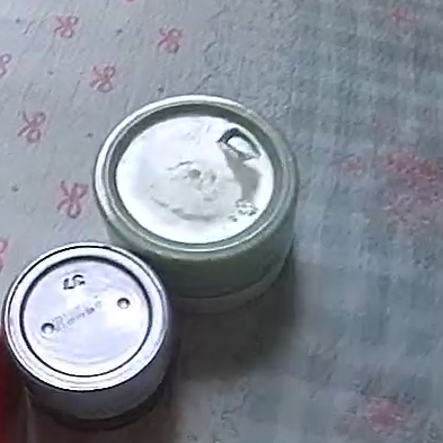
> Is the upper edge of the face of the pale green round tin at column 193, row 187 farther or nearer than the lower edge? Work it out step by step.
Normal (right, down, forward): [-0.01, -0.51, -0.86]
Result: Farther.
